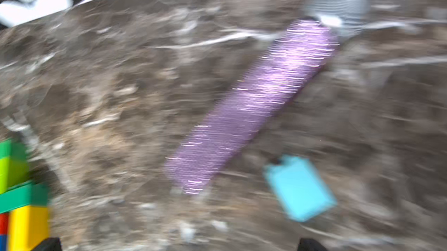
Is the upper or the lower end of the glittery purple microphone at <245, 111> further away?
Upper
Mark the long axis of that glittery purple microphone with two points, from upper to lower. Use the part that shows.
<328, 27> and <174, 182>
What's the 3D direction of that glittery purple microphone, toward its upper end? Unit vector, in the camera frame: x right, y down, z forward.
[0.71, -0.69, 0.13]
